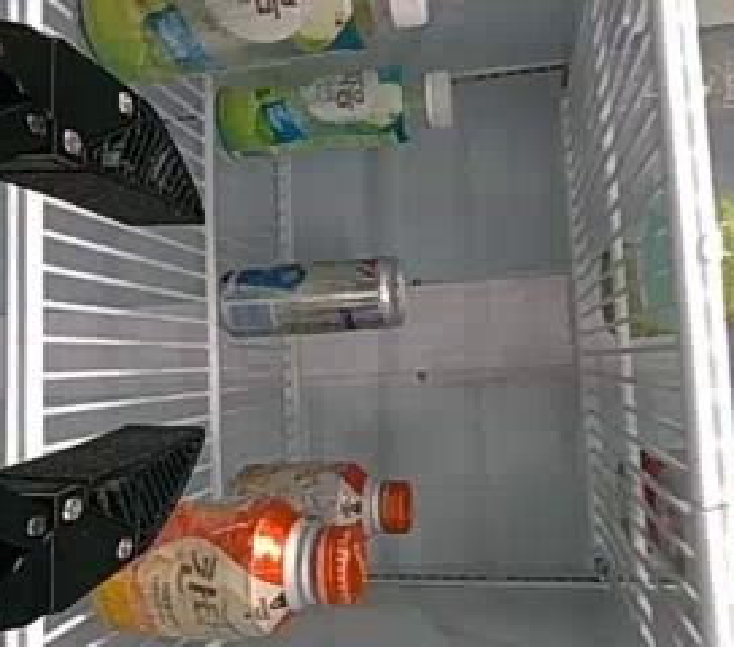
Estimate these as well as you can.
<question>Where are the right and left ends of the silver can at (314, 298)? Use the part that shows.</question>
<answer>(404, 292) and (221, 305)</answer>
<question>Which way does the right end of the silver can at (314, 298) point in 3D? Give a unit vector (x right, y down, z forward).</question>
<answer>x=0.97, y=-0.06, z=-0.22</answer>
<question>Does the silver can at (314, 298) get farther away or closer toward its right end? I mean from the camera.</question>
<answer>Closer.</answer>
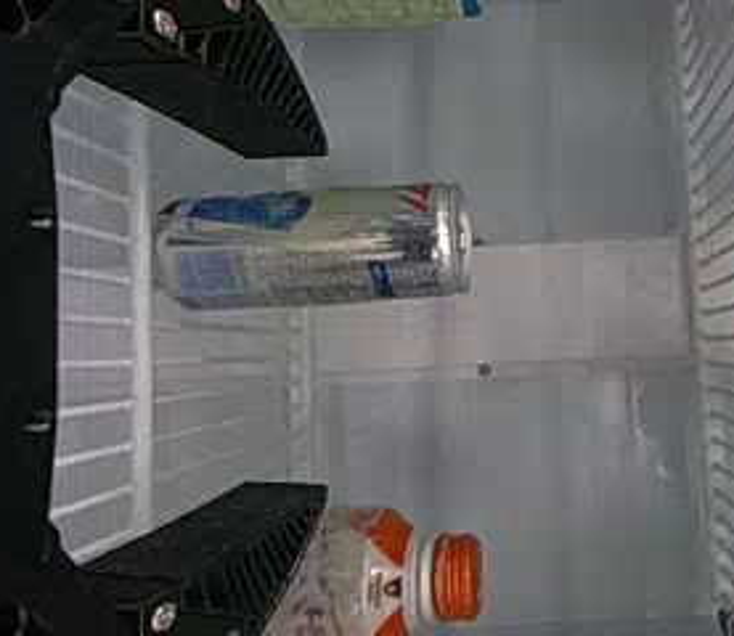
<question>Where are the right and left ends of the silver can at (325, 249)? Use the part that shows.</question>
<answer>(471, 242) and (154, 258)</answer>
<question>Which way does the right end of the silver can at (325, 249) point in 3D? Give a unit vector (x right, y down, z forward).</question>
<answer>x=0.96, y=-0.05, z=-0.27</answer>
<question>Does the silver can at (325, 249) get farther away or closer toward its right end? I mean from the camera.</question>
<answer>Closer.</answer>
